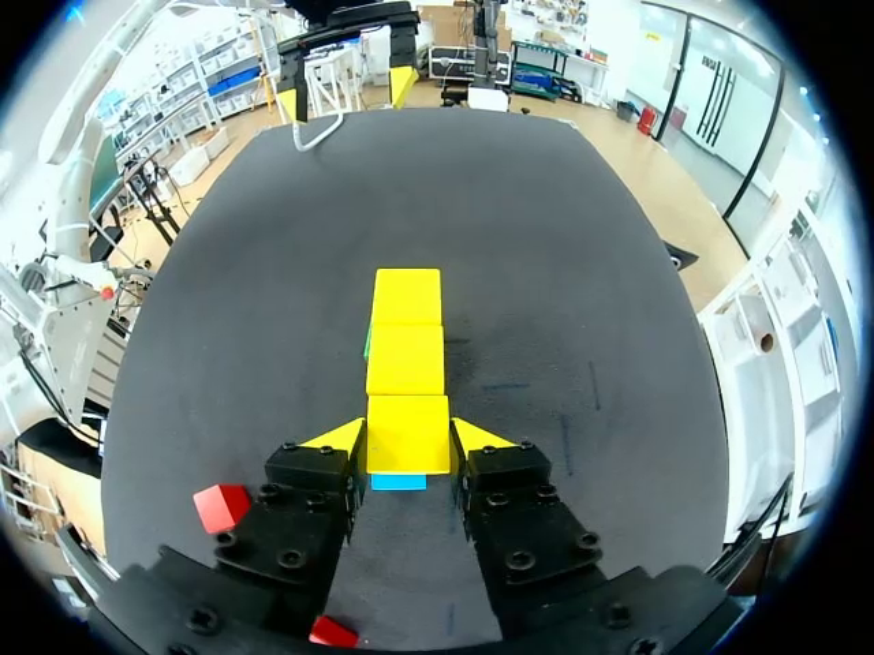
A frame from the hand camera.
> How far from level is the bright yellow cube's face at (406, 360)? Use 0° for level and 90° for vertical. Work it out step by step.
Normal (right, down, forward): (0.09, -0.32, -0.94)
Up: (0.02, -0.47, -0.88)
Result: 10°
